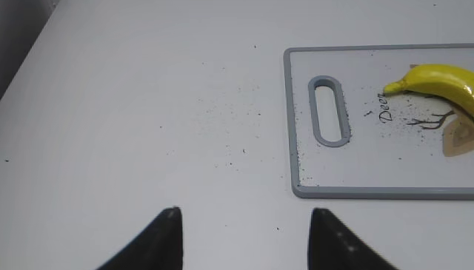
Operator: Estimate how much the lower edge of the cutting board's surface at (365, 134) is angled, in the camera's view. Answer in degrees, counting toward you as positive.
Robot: 39
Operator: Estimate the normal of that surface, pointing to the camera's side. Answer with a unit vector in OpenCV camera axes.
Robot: x=-0.07, y=-0.62, z=-0.78
